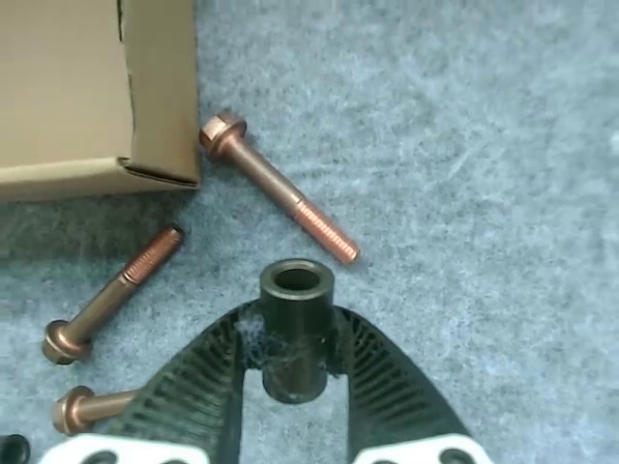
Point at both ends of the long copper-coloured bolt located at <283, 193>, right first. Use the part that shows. <354, 259> and <207, 122>
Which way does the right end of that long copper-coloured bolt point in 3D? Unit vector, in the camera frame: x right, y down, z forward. (0.73, 0.68, -0.05)
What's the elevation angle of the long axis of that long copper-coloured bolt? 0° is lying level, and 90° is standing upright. 5 deg
